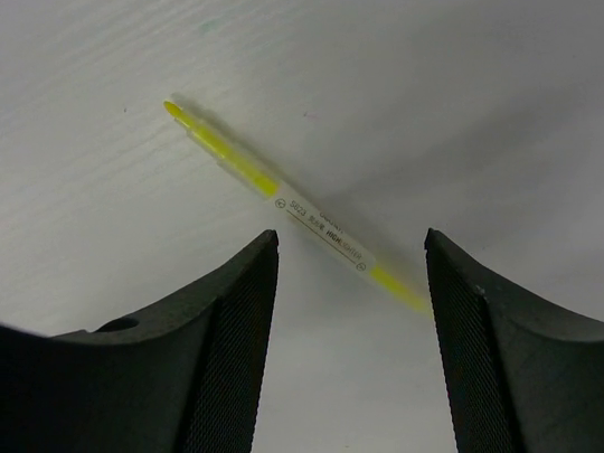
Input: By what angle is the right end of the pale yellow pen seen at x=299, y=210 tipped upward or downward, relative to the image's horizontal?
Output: 39° down
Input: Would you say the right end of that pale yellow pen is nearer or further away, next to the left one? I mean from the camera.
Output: further away
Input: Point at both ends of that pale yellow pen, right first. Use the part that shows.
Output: x=427, y=314 and x=166, y=100
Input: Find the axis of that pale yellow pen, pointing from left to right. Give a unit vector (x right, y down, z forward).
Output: [0.73, 0.59, 0.34]
